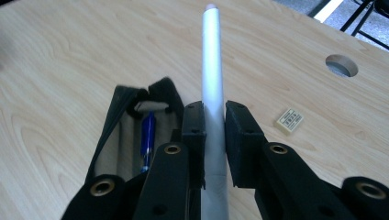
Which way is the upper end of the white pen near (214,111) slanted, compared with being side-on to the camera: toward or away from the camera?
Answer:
away
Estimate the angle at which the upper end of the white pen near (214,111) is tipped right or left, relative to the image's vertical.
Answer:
left by 2 degrees
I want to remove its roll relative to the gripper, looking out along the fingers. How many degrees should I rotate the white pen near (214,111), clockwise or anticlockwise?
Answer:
0 degrees
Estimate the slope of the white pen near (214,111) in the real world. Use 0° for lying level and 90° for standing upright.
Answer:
9 degrees
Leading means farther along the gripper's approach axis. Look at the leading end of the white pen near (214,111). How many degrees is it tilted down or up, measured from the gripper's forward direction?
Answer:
up by 51 degrees
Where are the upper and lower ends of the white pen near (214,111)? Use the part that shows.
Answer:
(210,4) and (218,219)
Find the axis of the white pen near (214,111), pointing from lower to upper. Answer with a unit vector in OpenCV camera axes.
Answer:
[0.00, -0.93, 0.36]
